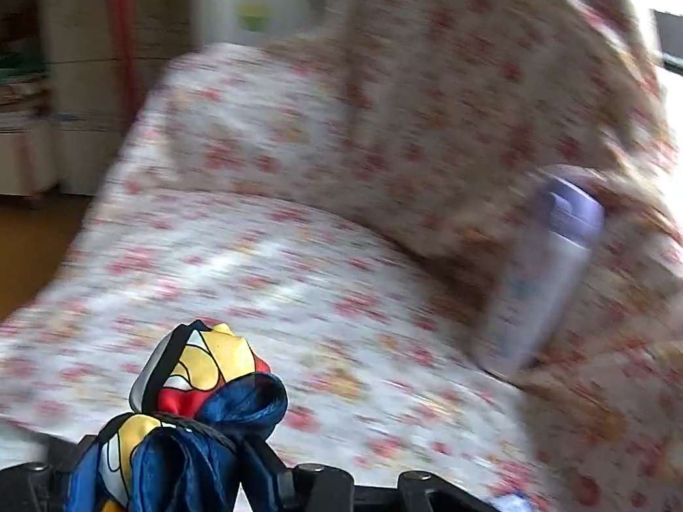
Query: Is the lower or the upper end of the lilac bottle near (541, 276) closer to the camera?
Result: The upper end.
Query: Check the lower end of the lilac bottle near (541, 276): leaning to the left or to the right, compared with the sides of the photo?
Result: To the left.
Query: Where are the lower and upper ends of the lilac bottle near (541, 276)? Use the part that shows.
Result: (496, 377) and (576, 172)
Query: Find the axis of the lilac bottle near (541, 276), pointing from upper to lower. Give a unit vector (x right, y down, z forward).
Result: (-0.23, 0.90, 0.37)
